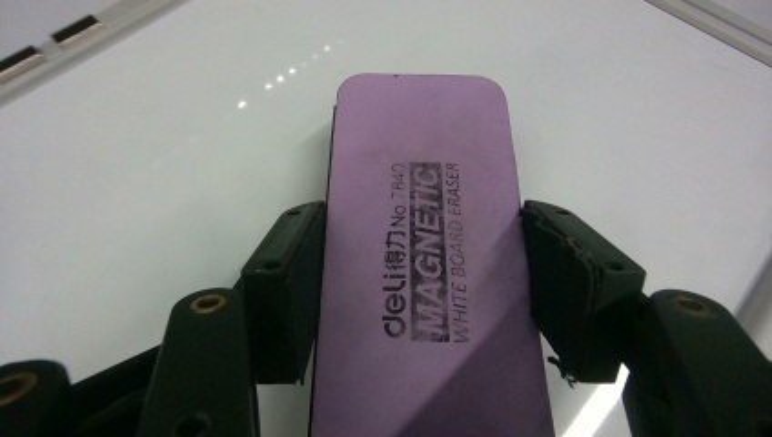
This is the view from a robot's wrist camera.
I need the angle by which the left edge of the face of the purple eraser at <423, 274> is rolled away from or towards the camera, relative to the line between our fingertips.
1° towards
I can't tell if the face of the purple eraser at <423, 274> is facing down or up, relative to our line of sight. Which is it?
up
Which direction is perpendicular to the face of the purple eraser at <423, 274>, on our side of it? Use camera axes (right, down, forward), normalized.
[0.01, -0.41, -0.91]
